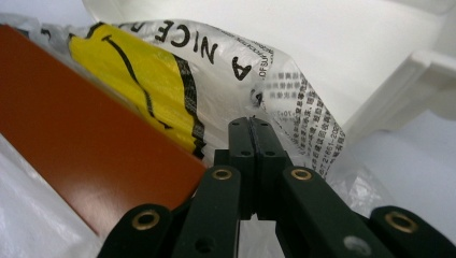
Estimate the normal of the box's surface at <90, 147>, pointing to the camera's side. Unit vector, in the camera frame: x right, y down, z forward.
(-0.04, -0.49, -0.87)
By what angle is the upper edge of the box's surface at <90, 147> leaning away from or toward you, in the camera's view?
29 deg away
